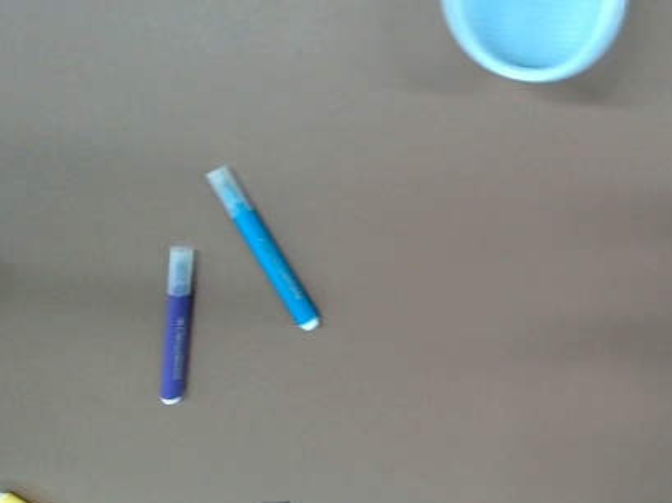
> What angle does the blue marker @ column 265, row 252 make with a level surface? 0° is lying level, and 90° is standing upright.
1°
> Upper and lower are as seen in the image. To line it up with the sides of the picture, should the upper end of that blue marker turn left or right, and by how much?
turn it 32° right
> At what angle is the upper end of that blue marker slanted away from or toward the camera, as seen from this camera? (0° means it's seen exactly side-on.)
2° toward
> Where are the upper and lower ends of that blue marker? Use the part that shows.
column 214, row 170 and column 314, row 328
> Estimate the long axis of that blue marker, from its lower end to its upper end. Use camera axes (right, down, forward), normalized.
x=-0.49, y=-0.87, z=-0.09
